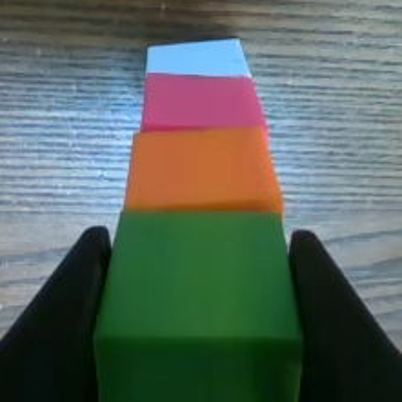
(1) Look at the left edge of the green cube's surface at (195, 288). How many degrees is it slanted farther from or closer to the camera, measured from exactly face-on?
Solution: Farther by 1°
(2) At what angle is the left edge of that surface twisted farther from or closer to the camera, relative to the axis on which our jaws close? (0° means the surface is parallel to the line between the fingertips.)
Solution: Farther by 2°
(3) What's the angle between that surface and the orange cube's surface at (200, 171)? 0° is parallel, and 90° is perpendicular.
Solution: 2°
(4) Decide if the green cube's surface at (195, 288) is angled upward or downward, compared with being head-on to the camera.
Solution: Up
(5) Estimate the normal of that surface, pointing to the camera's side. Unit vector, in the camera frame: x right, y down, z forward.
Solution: (-0.01, -0.74, -0.68)
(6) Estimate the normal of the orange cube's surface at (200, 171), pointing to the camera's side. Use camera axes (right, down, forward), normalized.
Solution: (-0.01, -0.75, -0.66)
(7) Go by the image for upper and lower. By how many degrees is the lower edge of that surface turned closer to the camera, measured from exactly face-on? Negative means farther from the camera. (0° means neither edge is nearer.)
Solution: 52
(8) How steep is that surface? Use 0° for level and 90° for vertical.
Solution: 83°
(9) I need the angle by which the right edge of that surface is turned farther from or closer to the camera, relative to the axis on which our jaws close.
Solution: Closer by 2°
